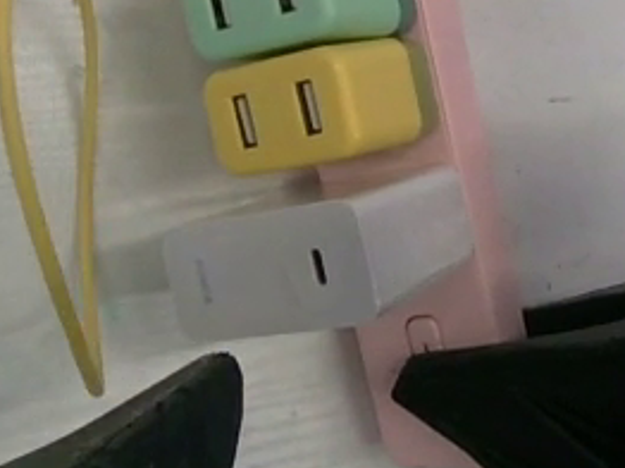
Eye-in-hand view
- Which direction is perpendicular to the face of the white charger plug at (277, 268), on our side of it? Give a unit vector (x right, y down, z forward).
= [-0.53, 0.16, -0.83]
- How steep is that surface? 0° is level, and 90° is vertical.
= 55°
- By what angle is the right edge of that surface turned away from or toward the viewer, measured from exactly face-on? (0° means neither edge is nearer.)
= toward the viewer by 35°
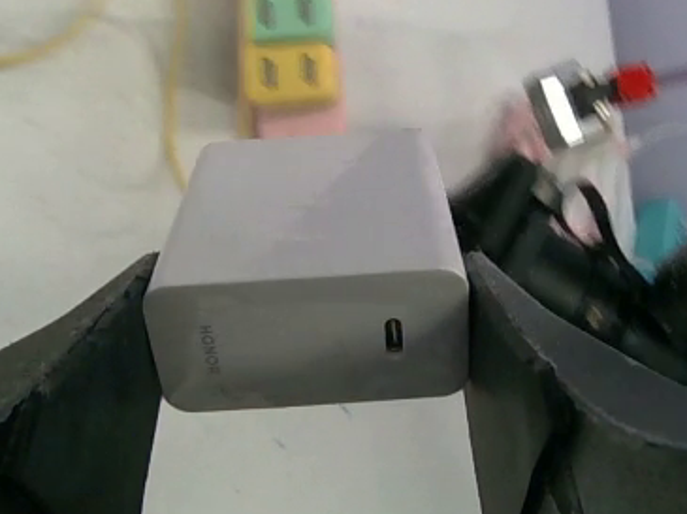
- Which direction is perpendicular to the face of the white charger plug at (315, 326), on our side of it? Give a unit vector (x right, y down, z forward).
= [0.00, 0.54, -0.84]
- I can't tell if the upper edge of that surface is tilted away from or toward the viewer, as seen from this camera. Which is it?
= toward the viewer
